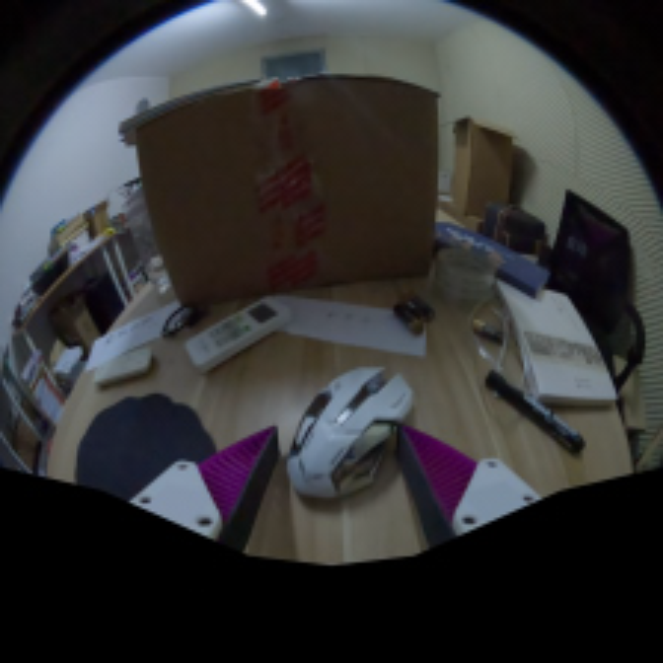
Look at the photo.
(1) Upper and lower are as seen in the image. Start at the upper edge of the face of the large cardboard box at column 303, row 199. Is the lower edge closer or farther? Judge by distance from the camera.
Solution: Farther
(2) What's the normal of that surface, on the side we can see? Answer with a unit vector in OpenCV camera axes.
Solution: [0.15, 0.64, -0.75]
